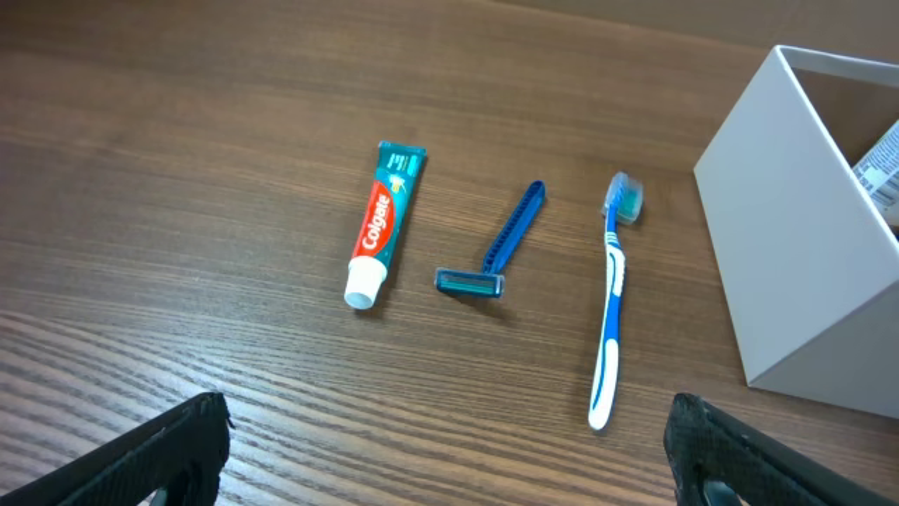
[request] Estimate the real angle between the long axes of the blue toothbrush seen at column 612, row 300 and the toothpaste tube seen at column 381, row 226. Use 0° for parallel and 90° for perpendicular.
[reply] 11°
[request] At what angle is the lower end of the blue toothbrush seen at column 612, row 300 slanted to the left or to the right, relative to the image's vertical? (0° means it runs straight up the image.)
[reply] 4° left
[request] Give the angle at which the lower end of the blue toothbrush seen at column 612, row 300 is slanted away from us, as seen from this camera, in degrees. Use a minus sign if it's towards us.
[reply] -42
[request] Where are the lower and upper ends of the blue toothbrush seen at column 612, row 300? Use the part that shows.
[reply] column 601, row 431 and column 621, row 173
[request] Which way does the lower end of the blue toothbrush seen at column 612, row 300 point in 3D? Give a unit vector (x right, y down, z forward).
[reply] [-0.29, 0.71, -0.64]
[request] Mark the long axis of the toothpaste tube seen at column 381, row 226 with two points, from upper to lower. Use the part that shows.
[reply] column 407, row 142 and column 356, row 309
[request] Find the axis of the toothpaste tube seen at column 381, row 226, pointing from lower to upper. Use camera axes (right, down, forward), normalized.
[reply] [0.11, -0.73, 0.68]
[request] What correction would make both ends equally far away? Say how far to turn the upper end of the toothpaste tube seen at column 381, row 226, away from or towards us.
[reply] turn it 46° towards us
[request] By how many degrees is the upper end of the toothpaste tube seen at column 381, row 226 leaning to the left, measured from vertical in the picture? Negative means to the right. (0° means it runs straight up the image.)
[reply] -17
